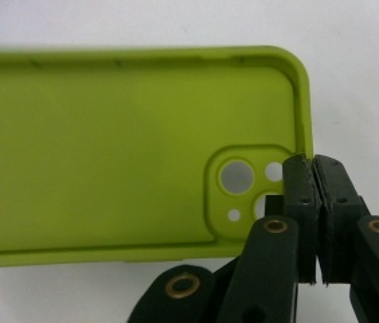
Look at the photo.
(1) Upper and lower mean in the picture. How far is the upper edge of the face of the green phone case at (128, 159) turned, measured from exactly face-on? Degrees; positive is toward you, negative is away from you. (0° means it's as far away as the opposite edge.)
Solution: -5
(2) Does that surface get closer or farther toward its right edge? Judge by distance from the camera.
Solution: closer
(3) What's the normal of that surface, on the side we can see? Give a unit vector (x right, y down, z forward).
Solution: [-0.30, -0.07, -0.95]
